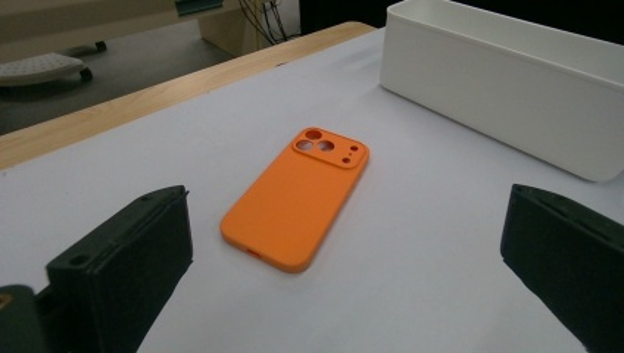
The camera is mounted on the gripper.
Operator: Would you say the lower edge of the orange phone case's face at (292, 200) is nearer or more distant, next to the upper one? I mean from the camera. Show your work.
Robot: Normal (right, down, forward): (0.04, -0.70, -0.72)
Result: nearer
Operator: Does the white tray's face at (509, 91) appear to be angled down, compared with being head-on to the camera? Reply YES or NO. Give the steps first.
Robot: Normal (right, down, forward): (-0.70, 0.52, -0.49)
Result: YES
